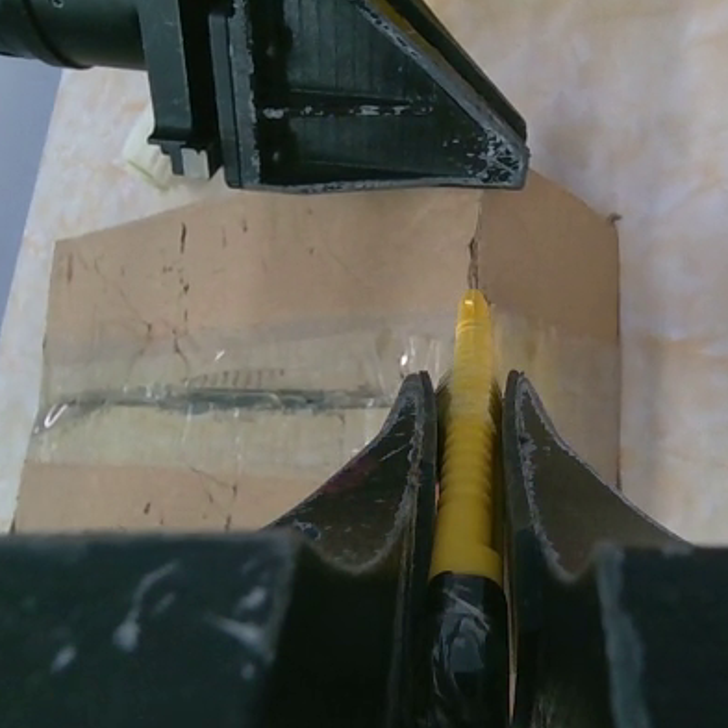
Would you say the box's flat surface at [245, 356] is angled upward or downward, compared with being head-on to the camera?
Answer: up
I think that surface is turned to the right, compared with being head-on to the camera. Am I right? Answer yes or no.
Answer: no
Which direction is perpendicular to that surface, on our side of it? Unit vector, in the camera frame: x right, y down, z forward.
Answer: [-0.68, -0.08, -0.73]
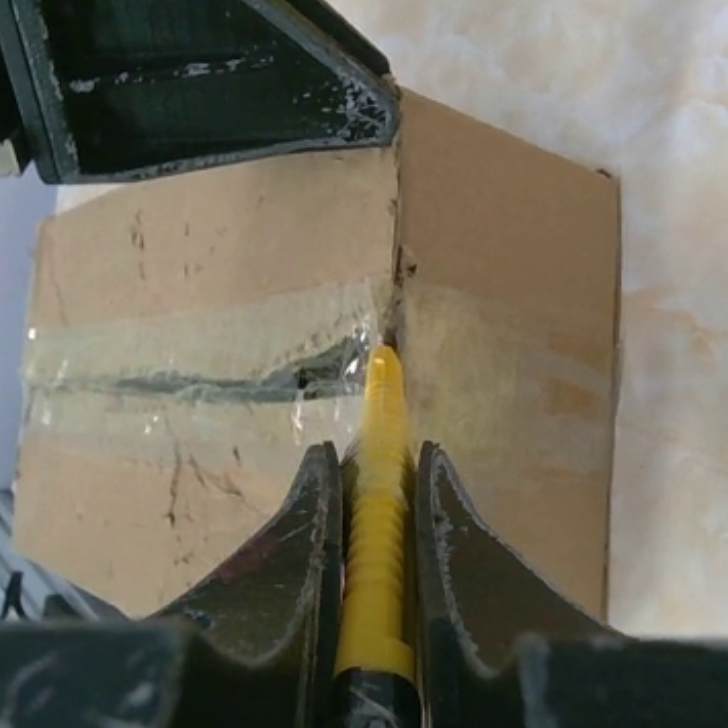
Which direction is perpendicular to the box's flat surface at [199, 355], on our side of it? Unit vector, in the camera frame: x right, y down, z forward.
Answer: [-0.78, -0.06, -0.63]
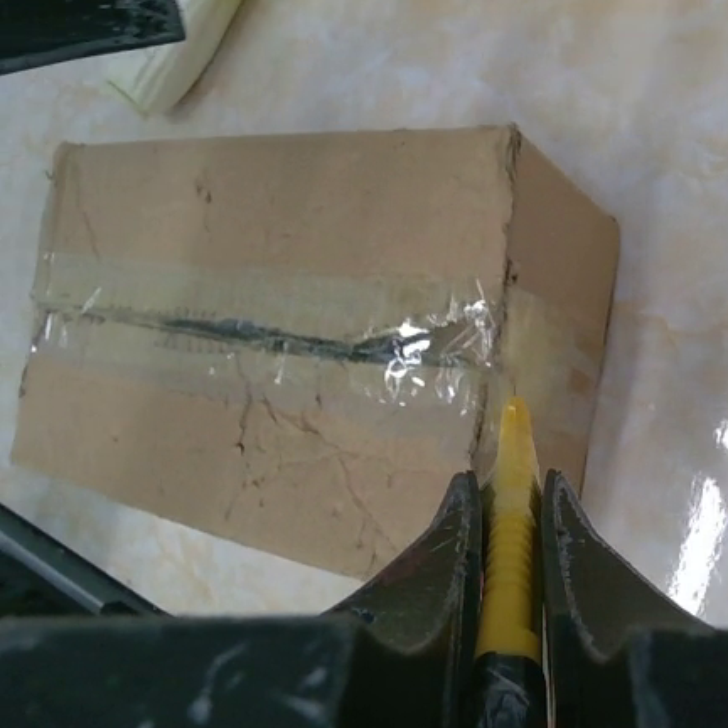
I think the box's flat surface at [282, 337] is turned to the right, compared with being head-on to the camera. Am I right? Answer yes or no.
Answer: no
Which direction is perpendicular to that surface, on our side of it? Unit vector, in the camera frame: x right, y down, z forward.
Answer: [-0.63, -0.10, -0.77]
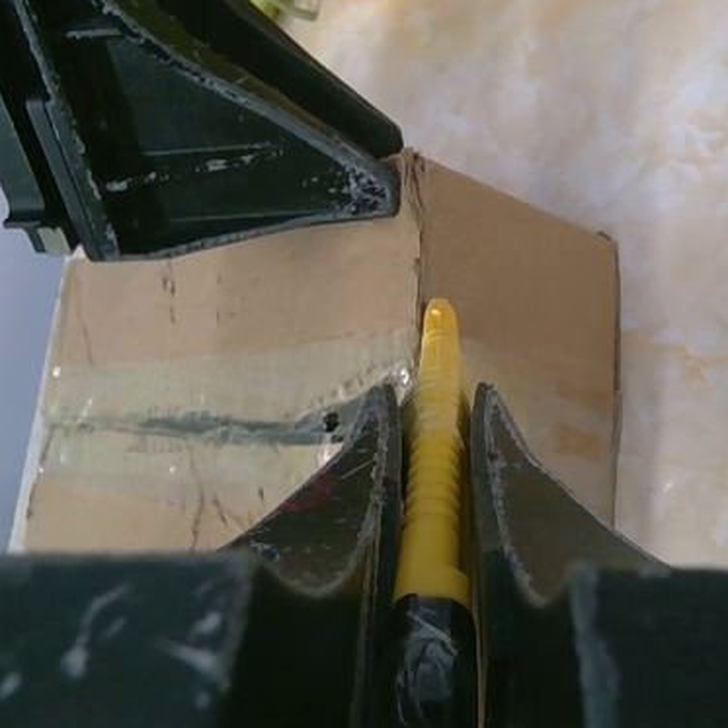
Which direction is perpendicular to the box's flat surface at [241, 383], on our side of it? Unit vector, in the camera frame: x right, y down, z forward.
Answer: [-0.76, -0.10, -0.64]
